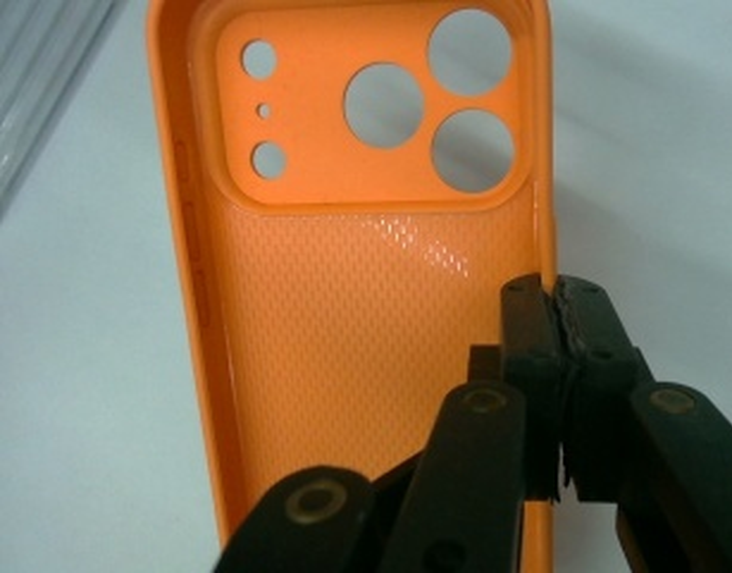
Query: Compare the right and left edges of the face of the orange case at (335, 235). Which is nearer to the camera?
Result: the right edge
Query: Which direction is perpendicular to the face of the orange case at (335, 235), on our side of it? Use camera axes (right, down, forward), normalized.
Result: x=-0.28, y=0.19, z=-0.94
